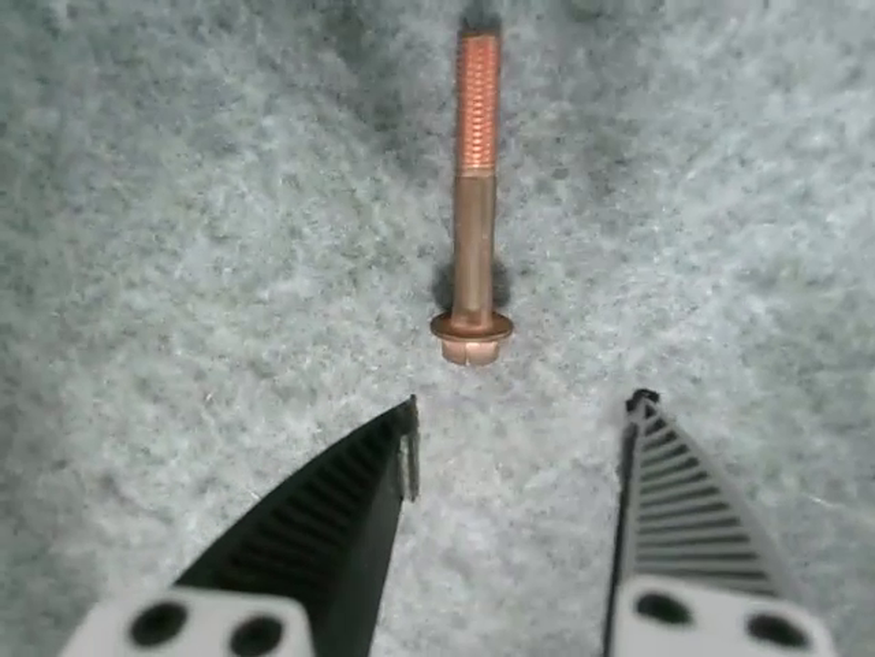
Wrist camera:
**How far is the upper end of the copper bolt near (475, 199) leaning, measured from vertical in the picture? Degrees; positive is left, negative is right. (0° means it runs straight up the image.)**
-2

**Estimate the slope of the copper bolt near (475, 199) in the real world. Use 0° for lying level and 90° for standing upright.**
1°.

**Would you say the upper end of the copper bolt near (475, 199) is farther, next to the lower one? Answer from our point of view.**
No.

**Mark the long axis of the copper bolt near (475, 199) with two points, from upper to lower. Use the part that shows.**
(482, 11) and (469, 364)

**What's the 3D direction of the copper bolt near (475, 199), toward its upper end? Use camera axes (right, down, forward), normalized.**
(0.01, -0.92, -0.39)

